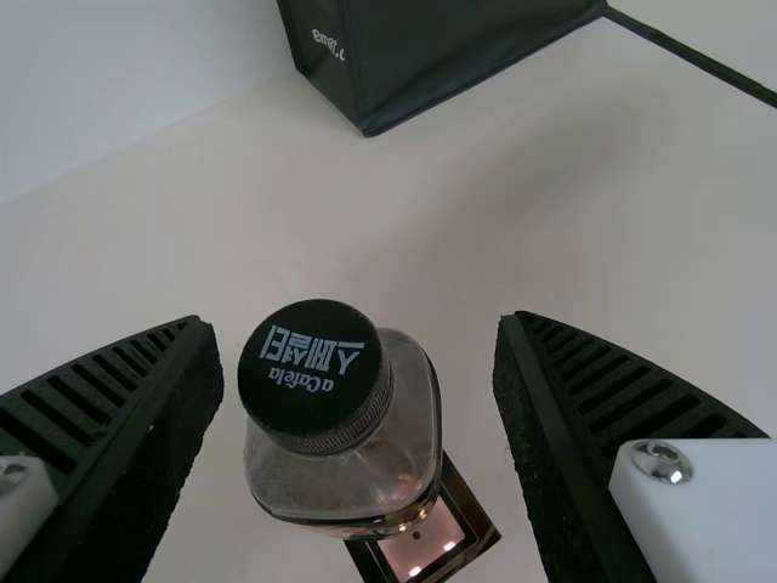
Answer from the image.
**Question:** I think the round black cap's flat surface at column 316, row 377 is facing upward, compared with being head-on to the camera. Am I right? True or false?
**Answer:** True

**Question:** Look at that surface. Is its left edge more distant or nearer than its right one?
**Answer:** More distant

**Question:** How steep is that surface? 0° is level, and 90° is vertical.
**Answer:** 3°

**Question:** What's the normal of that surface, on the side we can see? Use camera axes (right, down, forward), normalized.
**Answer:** (-0.09, -0.45, -0.89)

